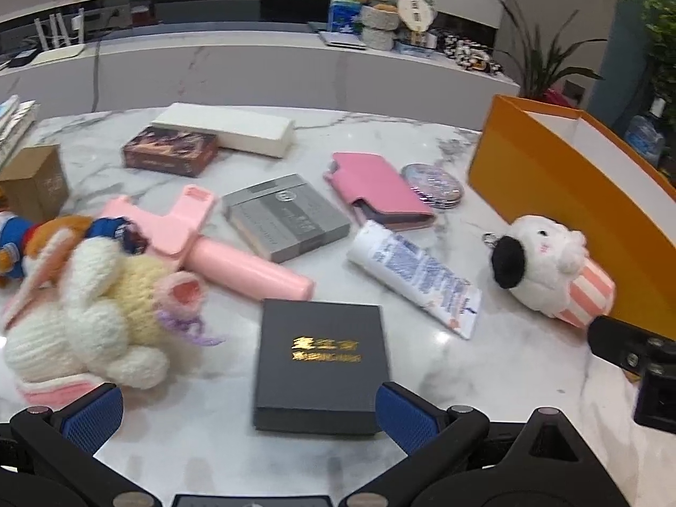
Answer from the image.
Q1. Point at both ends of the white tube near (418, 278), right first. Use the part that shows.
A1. (480, 323) and (355, 234)

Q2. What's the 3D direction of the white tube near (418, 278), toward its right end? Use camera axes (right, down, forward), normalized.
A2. x=0.83, y=0.55, z=-0.04

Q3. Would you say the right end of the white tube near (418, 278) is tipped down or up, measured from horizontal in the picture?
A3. Down

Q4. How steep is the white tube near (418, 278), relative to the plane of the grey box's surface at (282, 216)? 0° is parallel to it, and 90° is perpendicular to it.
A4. 12 deg

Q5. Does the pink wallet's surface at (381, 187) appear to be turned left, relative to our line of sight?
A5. Nope

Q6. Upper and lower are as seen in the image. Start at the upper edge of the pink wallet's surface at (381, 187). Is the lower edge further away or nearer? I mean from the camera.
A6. Nearer

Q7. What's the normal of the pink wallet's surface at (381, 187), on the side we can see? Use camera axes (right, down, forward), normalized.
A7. x=0.28, y=-0.73, z=-0.63

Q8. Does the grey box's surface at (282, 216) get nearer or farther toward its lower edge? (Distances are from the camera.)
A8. Nearer

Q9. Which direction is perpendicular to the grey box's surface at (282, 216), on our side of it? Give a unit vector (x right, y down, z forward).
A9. x=0.19, y=-0.71, z=-0.68

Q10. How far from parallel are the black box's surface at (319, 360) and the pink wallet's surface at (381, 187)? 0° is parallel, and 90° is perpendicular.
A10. 7 deg

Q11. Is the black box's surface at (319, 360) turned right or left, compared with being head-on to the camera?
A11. Right

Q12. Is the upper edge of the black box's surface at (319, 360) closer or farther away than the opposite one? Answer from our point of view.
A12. Farther away

